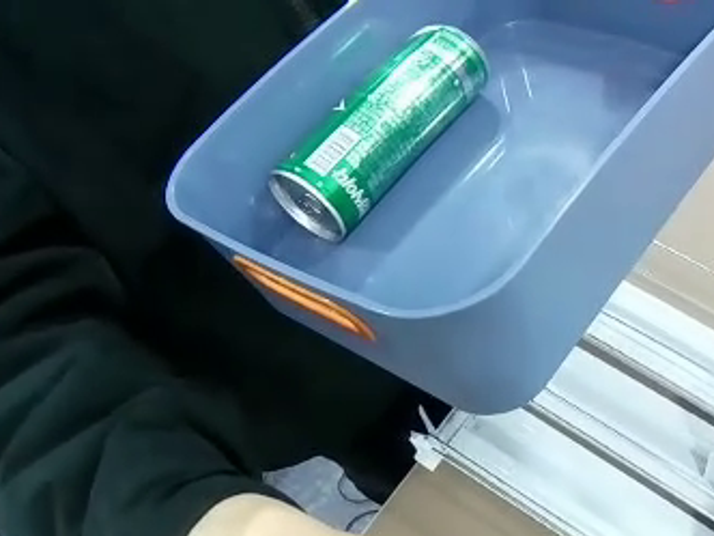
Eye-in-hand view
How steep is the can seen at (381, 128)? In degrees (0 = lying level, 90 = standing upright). 3°.
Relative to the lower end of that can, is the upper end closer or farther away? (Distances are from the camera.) Farther away.
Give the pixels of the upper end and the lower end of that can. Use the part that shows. (473, 40) and (294, 220)
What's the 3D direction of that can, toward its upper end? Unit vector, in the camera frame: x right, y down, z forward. (0.61, -0.72, 0.33)
